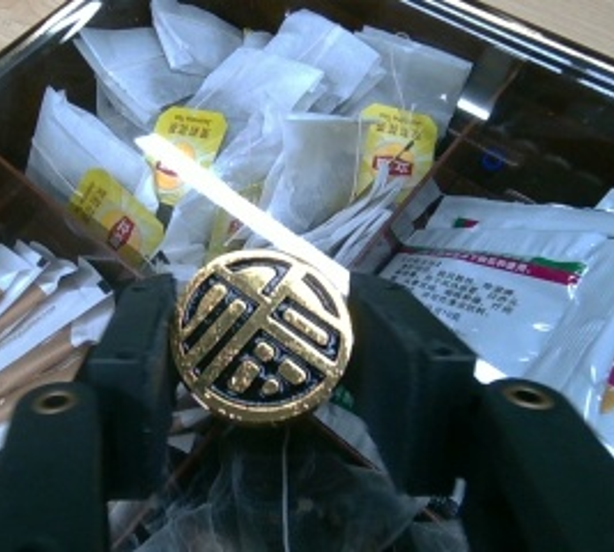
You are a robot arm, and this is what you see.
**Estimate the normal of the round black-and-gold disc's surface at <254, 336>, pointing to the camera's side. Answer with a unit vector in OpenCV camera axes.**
x=0.09, y=-0.34, z=-0.94

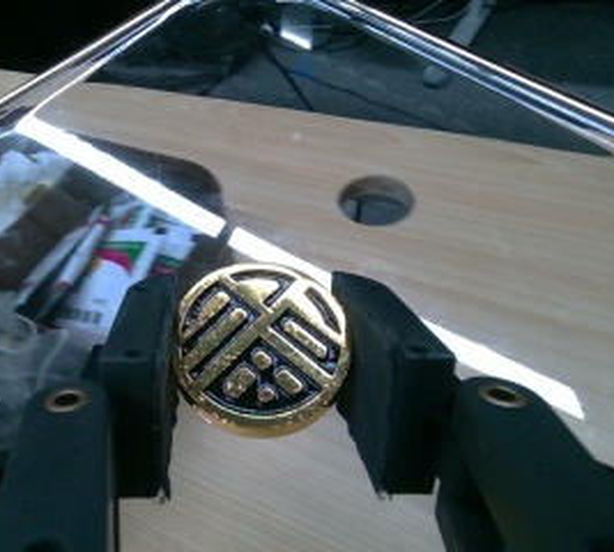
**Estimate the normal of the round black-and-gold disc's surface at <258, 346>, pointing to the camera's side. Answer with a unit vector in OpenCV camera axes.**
x=0.06, y=-0.43, z=-0.90

